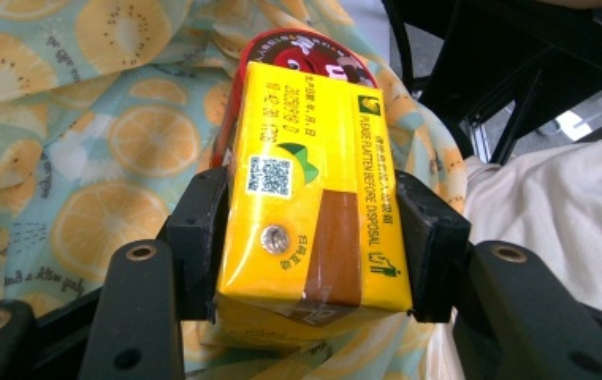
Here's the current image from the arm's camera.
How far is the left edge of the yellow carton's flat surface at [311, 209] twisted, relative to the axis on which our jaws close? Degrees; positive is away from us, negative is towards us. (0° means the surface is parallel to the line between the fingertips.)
-10
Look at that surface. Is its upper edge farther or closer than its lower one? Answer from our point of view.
farther
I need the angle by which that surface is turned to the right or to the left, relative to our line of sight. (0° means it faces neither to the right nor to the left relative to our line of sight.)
18 degrees to the right
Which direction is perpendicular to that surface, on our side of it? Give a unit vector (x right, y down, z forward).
(0.26, -0.47, -0.85)
